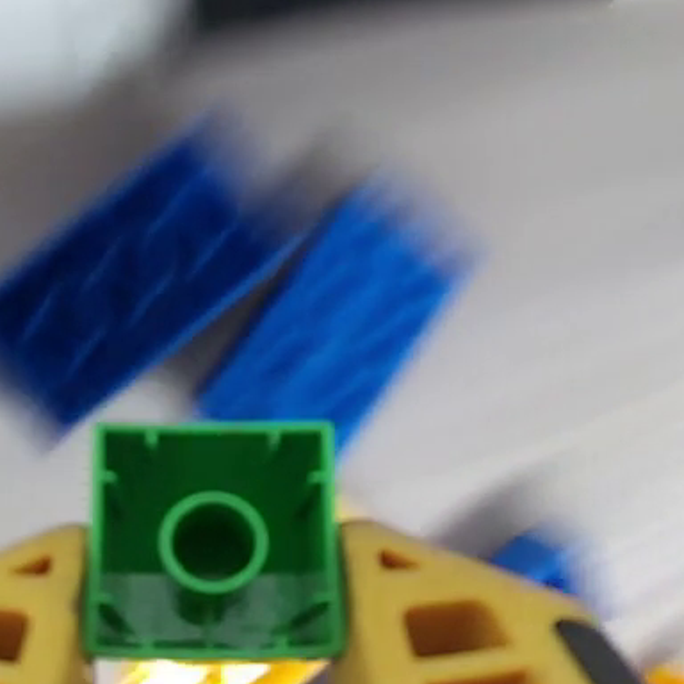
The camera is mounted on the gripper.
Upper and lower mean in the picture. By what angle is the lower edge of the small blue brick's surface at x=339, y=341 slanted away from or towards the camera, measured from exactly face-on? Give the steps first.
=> Normal (right, down, forward): x=0.32, y=0.06, z=-0.94
Result: away by 4 degrees
